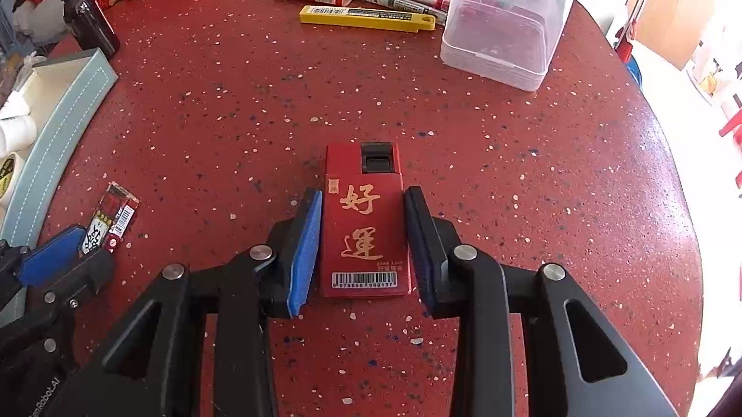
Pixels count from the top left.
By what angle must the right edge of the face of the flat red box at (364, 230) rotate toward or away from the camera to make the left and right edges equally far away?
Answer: 0 degrees
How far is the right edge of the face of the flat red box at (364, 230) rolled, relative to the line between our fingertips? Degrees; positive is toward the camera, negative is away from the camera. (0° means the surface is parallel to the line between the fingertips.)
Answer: 1
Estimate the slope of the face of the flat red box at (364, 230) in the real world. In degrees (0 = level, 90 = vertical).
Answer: 3 degrees
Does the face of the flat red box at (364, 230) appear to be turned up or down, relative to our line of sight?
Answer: Up
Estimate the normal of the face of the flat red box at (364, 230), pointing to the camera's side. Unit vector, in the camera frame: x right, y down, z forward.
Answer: [0.02, -0.33, -0.94]
